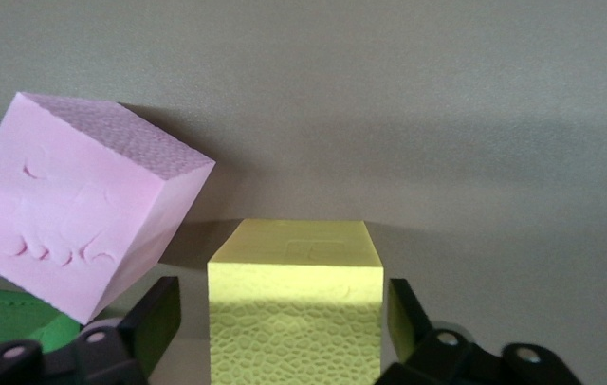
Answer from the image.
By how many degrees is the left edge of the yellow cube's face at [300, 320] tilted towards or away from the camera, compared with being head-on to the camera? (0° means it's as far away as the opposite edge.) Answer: 3 degrees away
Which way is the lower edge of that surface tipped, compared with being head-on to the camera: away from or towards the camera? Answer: away
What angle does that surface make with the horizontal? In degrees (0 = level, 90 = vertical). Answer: 1 degree
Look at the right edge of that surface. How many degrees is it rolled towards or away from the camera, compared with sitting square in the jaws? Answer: 2 degrees towards
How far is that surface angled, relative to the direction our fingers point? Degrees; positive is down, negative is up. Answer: 0
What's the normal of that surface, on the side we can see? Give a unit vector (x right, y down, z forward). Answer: [-0.04, 0.17, -0.98]
